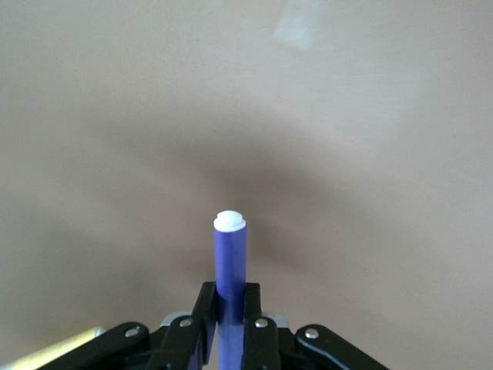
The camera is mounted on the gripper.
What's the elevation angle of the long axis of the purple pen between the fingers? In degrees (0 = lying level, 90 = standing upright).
2°
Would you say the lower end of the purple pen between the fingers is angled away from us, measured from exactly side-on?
yes
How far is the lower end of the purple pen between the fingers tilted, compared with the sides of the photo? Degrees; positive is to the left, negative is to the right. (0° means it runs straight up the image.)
-1
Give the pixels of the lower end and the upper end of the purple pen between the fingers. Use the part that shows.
[231, 369] and [229, 210]
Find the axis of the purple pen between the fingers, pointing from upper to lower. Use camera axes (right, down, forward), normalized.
(0.00, 0.98, 0.21)
